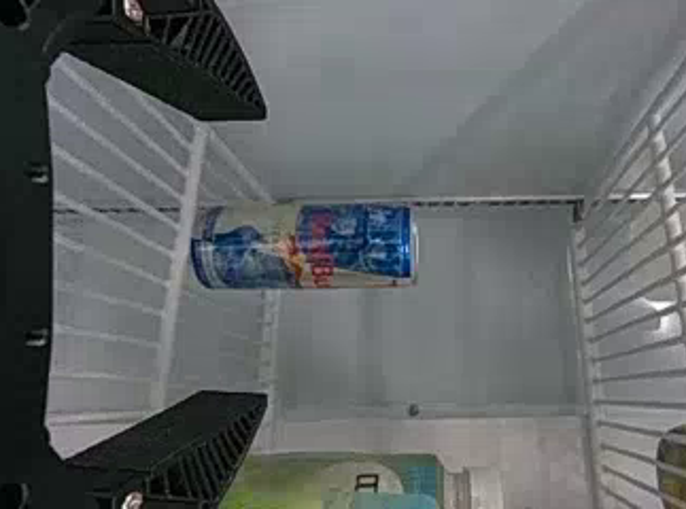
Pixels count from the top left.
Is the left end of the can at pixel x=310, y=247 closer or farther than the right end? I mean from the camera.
Farther.
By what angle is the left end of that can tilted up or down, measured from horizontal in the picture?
0 degrees.
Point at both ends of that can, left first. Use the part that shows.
x=192, y=247 and x=415, y=247
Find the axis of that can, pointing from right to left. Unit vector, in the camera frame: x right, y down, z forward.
x=-0.98, y=0.00, z=0.21
